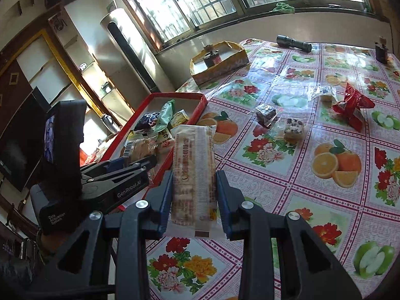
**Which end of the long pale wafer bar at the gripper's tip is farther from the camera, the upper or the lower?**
Upper.

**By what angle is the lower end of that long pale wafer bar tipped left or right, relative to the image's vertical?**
0°.

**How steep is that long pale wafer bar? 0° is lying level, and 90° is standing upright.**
13°.

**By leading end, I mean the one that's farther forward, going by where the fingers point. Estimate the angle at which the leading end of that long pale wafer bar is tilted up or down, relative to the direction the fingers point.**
41° up.

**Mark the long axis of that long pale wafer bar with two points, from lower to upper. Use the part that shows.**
<193, 238> and <193, 124>

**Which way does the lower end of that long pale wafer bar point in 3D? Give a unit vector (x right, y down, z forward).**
(0.02, 0.88, -0.48)

